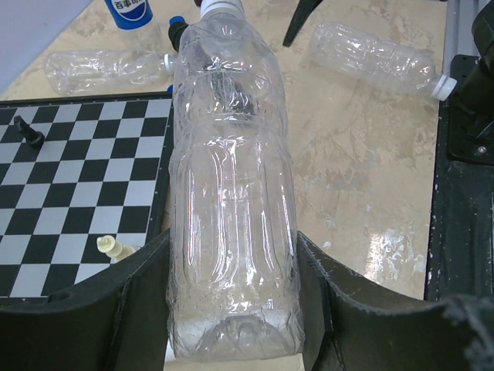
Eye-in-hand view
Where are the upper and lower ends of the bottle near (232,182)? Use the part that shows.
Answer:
(224,0) and (239,360)
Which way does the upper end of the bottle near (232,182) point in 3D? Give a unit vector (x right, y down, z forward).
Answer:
x=-0.06, y=-0.92, z=0.39
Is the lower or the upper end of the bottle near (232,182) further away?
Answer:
upper
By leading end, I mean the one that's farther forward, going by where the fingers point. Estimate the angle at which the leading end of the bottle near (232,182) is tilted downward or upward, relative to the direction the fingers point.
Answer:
up by 19°
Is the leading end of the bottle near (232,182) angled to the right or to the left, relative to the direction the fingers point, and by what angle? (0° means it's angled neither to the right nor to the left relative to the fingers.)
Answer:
left by 4°
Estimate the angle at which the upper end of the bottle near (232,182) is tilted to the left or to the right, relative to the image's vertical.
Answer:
left by 2°
